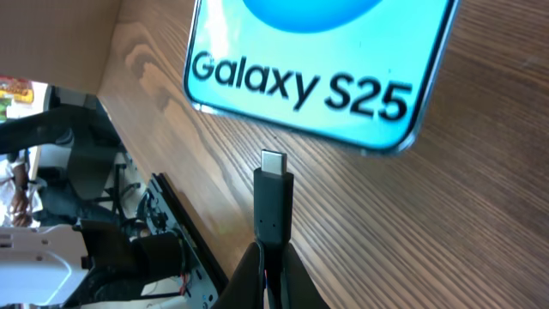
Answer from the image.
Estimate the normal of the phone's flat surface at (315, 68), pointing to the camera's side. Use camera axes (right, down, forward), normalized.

x=-0.42, y=0.02, z=-0.91

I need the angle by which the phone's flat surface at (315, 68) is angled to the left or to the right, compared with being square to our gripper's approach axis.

27 degrees left

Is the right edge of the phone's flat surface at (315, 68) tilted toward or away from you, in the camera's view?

toward

